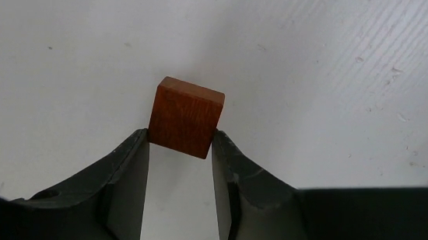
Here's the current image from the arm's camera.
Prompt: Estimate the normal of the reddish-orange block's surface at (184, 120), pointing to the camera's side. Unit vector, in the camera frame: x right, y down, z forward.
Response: (-0.10, 0.40, -0.91)

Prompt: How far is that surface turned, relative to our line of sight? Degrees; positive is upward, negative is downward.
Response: -24

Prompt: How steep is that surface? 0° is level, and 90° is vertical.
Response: 3 degrees.

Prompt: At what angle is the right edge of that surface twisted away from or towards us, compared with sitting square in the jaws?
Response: 10 degrees towards.

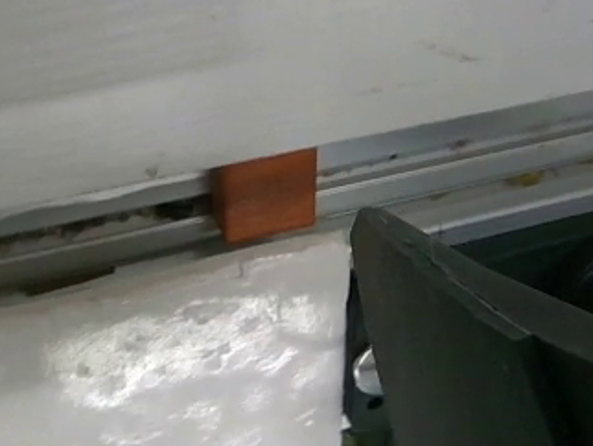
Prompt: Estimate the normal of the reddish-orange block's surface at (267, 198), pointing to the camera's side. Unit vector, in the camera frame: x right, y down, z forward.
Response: (0.38, 0.58, -0.72)

